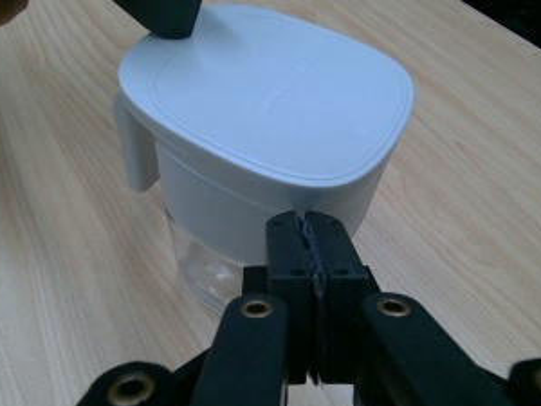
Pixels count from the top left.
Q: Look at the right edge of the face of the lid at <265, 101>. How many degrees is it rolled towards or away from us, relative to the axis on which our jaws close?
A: 6 degrees away
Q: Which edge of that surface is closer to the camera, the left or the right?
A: Left
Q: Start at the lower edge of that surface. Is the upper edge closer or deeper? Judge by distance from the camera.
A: Deeper
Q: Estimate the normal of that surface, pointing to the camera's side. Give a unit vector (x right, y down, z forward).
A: (0.12, -0.54, -0.83)
